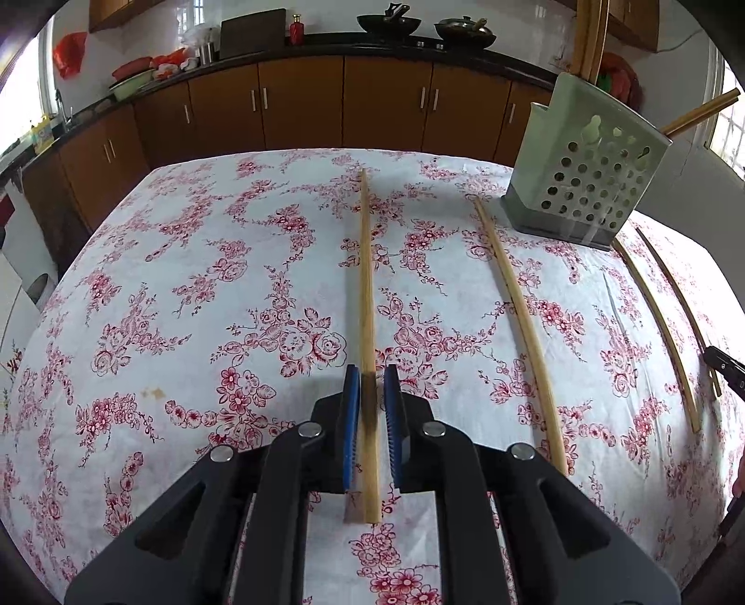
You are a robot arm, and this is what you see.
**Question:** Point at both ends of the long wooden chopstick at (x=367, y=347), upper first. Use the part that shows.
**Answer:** (x=364, y=168) and (x=371, y=523)

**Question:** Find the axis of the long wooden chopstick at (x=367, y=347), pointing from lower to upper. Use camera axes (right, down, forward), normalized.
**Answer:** x=-0.03, y=-0.77, z=0.63

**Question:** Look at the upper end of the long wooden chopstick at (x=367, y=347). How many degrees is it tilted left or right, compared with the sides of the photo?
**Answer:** 1 degree left

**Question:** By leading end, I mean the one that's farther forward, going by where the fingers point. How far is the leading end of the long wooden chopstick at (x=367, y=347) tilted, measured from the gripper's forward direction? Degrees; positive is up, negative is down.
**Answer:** 35

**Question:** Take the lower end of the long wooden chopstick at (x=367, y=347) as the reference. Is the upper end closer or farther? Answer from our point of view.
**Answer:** farther

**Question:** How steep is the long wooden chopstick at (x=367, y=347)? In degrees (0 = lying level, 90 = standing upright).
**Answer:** 1 degree

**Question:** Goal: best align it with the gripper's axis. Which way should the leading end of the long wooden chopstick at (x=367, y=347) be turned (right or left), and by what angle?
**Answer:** turn it 1 degree right

